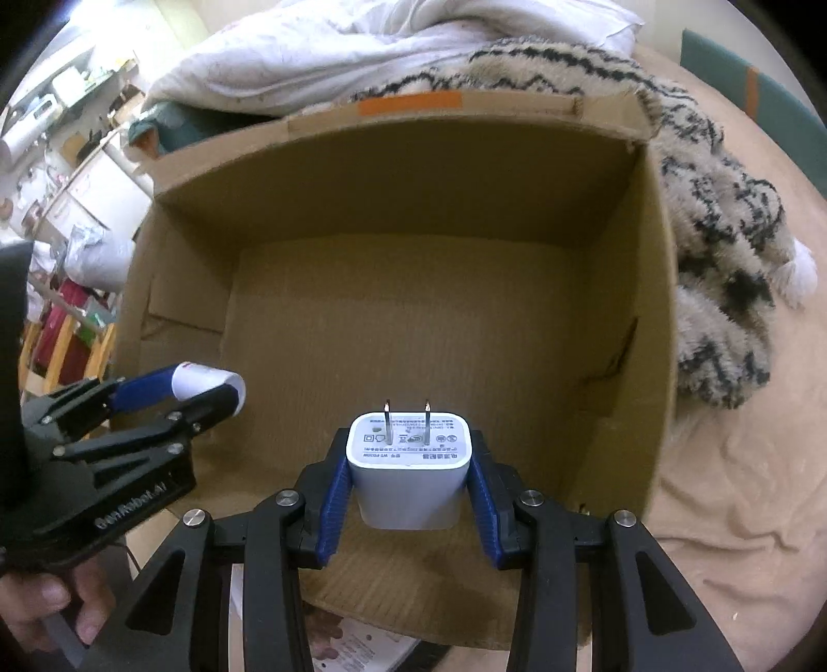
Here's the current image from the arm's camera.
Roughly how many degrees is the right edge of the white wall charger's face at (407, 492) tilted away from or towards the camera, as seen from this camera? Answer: 3 deg towards the camera
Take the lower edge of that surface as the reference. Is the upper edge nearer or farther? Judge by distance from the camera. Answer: nearer
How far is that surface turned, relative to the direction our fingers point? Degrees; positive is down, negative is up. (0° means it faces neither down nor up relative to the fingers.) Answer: 17
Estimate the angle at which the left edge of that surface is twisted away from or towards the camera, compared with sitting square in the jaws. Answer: 1 deg away from the camera
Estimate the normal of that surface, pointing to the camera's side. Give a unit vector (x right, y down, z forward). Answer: (-0.02, 0.46, -0.89)
